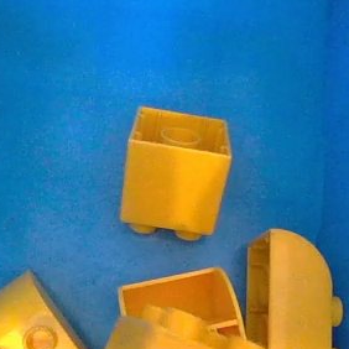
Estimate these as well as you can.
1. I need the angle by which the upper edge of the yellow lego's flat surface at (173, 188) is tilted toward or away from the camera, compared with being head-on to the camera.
Toward by 25°
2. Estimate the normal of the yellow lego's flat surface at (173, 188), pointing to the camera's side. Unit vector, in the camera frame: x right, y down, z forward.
(-0.05, 0.39, -0.92)
